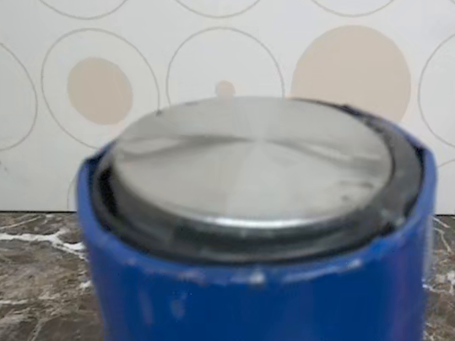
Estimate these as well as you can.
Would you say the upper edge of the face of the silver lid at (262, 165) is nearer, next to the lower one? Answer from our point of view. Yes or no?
No.
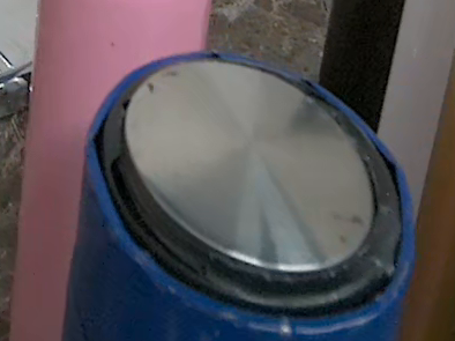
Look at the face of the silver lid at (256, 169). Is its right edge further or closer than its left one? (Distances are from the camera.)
Further.
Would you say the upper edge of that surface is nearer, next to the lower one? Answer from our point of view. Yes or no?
No.
